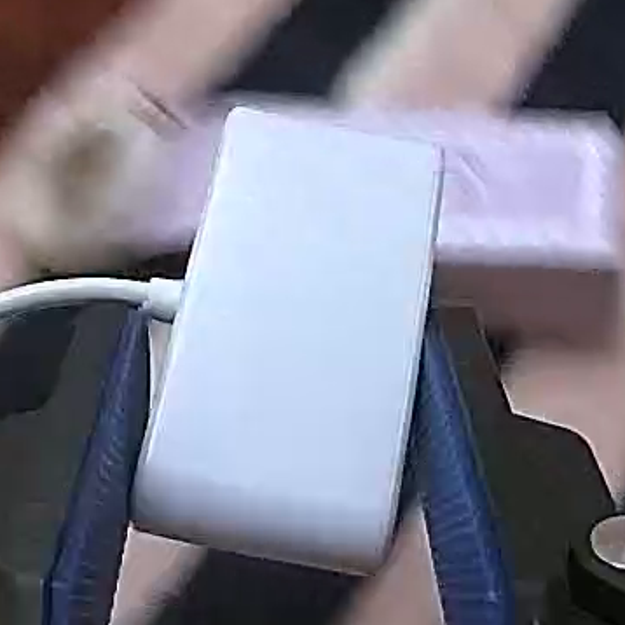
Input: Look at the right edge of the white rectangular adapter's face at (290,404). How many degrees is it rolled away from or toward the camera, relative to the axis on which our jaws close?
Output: 0 degrees
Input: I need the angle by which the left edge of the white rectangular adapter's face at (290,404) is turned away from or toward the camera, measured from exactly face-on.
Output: Toward the camera by 2 degrees
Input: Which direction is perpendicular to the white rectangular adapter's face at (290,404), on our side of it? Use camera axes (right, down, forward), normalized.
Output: (0.05, -0.07, -1.00)
